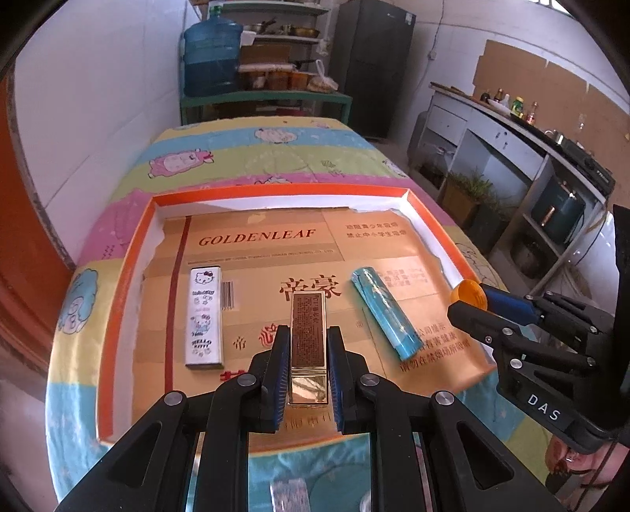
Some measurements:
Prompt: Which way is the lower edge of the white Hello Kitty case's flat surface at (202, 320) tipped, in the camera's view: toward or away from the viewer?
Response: toward

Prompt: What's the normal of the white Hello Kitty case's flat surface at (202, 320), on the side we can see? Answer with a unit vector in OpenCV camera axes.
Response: (0.14, -0.66, -0.74)

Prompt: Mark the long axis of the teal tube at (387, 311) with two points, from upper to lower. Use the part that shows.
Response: (357, 268) and (415, 355)

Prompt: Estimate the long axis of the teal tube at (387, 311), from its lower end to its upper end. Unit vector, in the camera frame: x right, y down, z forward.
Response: (-0.43, -0.71, 0.56)

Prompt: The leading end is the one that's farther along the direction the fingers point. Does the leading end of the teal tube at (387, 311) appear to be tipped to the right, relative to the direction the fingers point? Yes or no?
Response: no

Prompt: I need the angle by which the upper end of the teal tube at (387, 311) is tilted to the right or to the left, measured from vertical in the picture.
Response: left by 33°

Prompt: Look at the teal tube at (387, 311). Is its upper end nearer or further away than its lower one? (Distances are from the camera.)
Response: further away

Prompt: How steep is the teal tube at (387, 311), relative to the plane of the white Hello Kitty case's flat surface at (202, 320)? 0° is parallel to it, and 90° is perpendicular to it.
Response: 0°

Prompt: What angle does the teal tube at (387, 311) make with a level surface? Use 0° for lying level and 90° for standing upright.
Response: 3°

